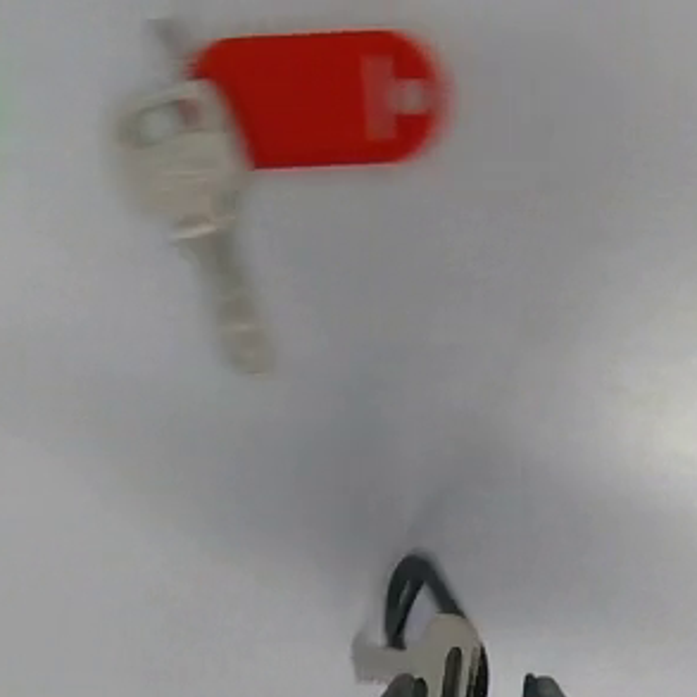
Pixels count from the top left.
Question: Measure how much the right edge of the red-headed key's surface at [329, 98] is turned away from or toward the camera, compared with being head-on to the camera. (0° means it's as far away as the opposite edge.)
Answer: toward by 9°

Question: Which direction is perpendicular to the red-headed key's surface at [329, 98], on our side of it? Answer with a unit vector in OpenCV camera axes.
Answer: (-0.15, 0.08, -0.99)

